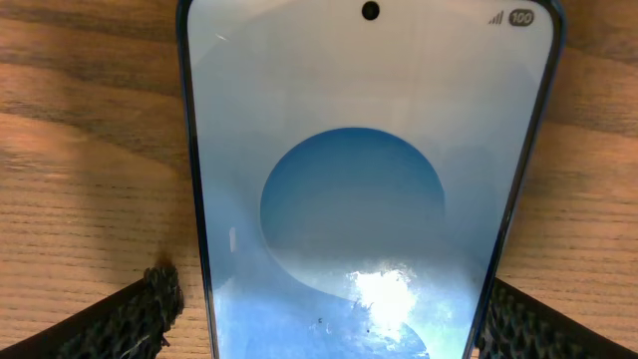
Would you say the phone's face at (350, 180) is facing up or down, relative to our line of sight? Down
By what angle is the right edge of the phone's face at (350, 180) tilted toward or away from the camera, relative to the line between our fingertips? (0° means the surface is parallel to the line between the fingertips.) 2° toward
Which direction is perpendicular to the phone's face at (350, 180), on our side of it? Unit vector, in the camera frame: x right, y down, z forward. (-0.04, 0.36, -0.93)
